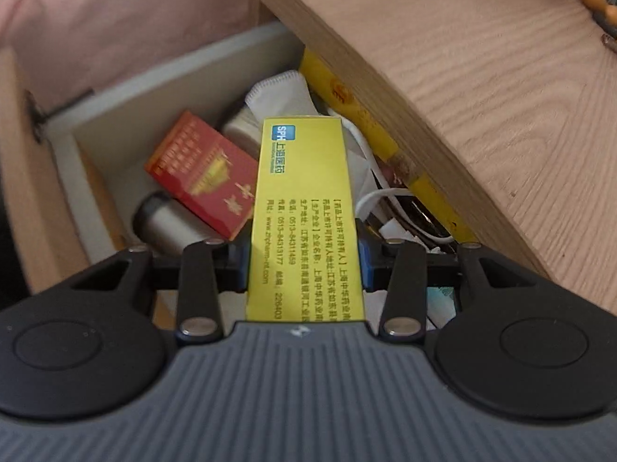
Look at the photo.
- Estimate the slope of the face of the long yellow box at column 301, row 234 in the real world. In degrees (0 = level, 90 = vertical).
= 16 deg
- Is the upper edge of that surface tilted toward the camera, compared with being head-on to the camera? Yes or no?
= no
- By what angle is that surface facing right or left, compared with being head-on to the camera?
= 1 deg left
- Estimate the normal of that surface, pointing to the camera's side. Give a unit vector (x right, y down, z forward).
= [-0.01, -0.48, -0.87]
